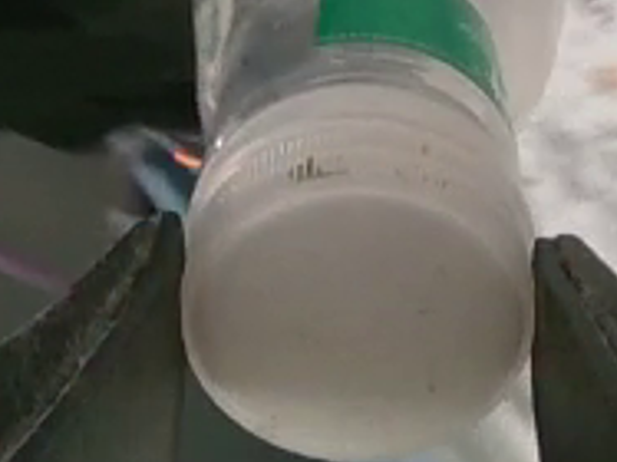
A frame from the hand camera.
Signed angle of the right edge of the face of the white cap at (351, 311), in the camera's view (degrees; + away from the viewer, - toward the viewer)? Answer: -2
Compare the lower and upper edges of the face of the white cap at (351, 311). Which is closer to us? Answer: the upper edge
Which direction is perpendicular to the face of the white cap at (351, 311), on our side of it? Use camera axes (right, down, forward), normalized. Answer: x=-0.06, y=0.45, z=-0.89
